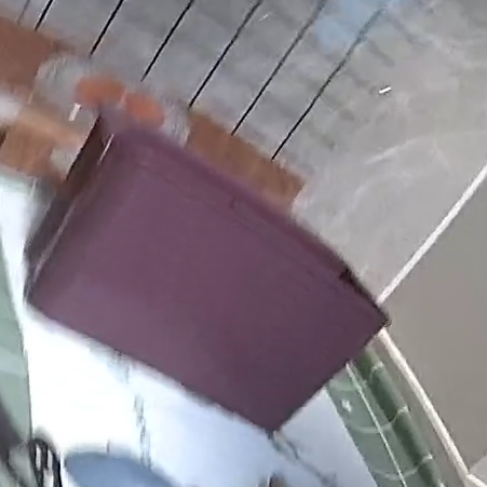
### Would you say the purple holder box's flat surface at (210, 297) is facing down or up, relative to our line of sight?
down

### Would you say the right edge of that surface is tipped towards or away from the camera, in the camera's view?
away

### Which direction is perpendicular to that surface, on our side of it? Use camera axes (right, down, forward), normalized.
[0.25, 0.46, -0.85]

